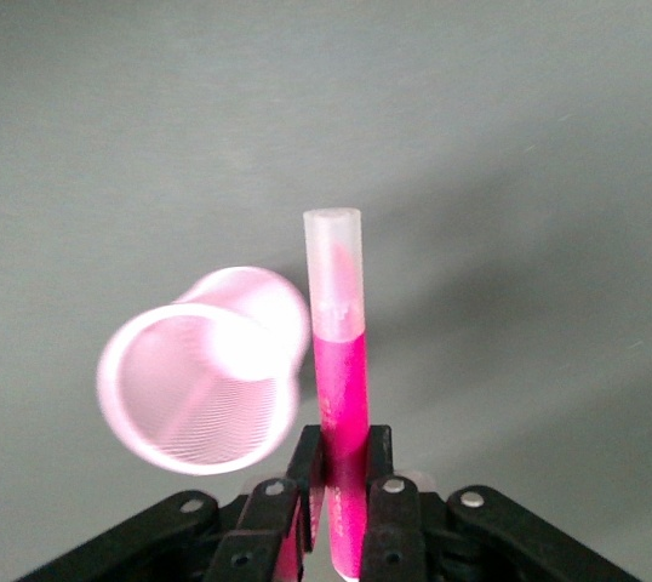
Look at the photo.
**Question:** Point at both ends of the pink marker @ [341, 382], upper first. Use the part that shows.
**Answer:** [333, 208] and [349, 580]

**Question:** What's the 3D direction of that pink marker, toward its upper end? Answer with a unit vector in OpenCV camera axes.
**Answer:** [-0.05, -0.95, -0.31]

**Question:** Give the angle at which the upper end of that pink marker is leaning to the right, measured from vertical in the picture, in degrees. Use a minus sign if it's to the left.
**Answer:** -2

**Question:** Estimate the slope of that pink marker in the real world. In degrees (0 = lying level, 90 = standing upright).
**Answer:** 2 degrees

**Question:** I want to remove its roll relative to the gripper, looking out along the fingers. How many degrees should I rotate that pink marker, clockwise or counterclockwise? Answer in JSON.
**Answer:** {"turn": "none", "degrees": 0}

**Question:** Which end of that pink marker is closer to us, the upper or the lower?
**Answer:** Upper

